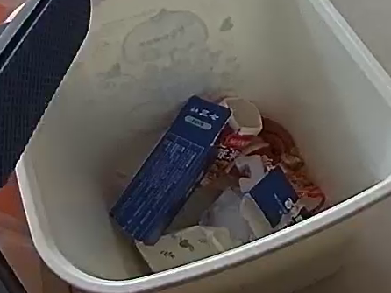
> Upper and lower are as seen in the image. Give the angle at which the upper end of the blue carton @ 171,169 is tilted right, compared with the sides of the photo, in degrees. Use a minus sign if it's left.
32
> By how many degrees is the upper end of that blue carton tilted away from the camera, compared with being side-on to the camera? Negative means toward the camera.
7
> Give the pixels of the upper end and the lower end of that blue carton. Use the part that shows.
213,100 and 129,236
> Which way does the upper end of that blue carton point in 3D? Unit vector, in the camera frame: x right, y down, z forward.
[0.49, -0.85, 0.18]
